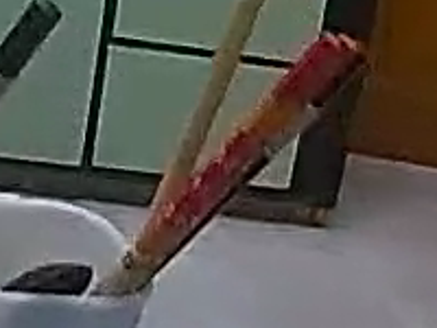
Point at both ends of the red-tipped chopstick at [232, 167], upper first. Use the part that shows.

[354, 38] and [108, 296]

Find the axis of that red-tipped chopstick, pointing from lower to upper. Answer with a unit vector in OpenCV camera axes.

x=0.63, y=-0.65, z=-0.42

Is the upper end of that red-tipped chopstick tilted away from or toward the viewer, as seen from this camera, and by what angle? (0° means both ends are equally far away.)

25° toward

